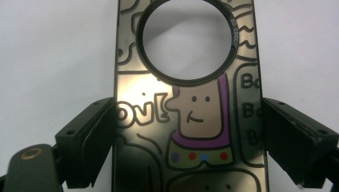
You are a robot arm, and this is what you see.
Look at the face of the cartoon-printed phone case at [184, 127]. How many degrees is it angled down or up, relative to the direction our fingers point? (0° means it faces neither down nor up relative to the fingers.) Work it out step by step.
Normal (right, down, forward): (0.01, -0.12, -0.99)
Fingers: (0.00, -0.30, 0.95)
Result: 25° up.
